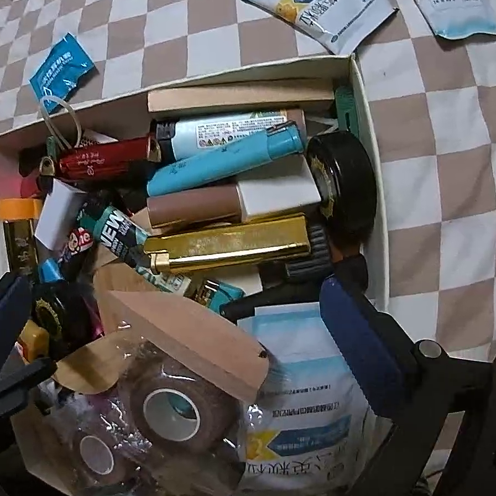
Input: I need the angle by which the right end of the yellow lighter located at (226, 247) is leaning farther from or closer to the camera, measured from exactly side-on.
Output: Closer by 8°
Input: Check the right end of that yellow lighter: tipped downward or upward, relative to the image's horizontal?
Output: Up
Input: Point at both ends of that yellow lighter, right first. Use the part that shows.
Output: (307, 232) and (144, 259)
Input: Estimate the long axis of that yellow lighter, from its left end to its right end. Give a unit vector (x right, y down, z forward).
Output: [0.99, -0.16, -0.06]
